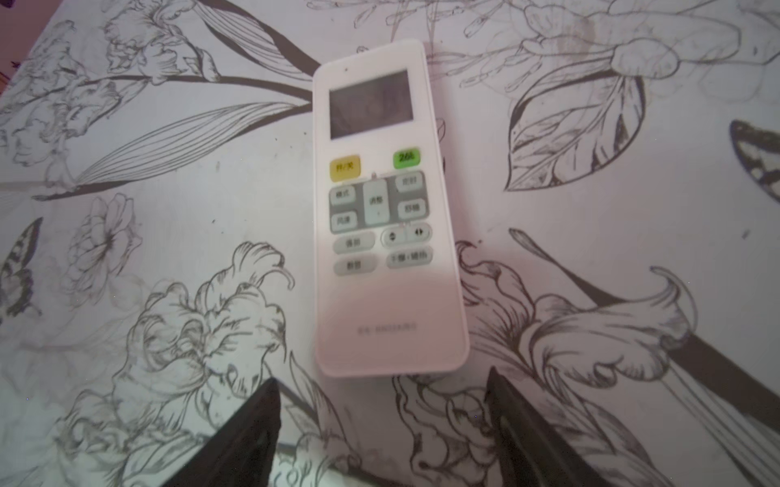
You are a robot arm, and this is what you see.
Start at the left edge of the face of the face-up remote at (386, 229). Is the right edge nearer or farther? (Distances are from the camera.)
Nearer

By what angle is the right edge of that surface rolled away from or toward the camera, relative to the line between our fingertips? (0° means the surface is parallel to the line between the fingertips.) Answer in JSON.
{"direction": "toward", "degrees": 15}

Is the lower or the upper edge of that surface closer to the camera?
Lower

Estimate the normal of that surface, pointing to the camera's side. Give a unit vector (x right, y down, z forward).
[-0.23, -0.23, -0.94]

